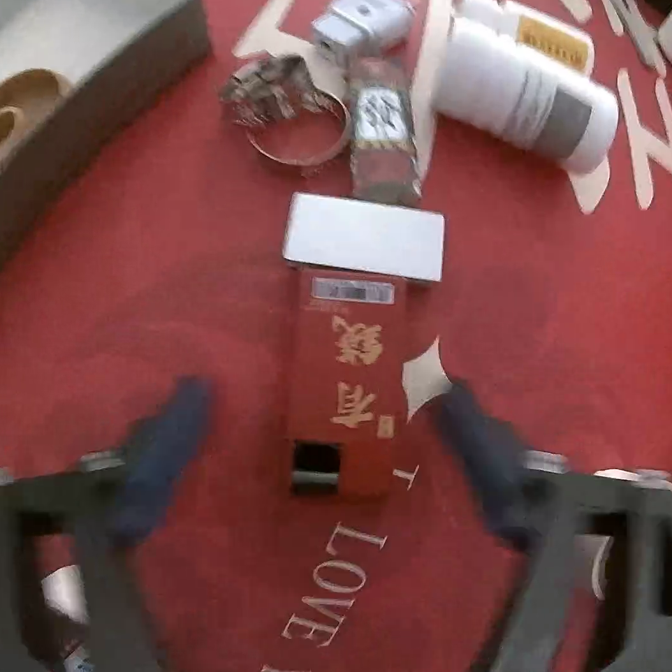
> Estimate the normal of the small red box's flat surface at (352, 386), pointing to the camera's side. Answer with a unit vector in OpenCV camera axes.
x=0.03, y=-0.07, z=-1.00
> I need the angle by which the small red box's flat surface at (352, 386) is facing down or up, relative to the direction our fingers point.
27° up.
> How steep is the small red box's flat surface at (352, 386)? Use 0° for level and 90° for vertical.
1°.
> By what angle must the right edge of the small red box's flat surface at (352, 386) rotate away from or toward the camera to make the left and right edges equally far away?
Turn it 4° toward the camera.
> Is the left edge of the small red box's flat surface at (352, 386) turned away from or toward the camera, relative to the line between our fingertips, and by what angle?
0°.
